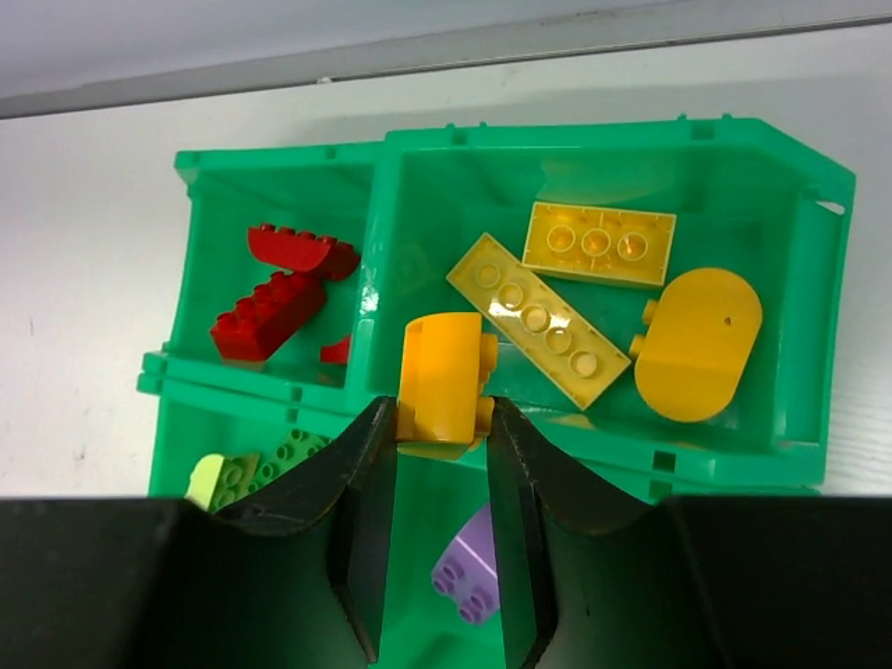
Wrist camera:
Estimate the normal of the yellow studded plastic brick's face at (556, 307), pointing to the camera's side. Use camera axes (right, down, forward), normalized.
(-0.40, -0.08, -0.91)

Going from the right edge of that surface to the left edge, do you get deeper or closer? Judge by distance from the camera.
deeper

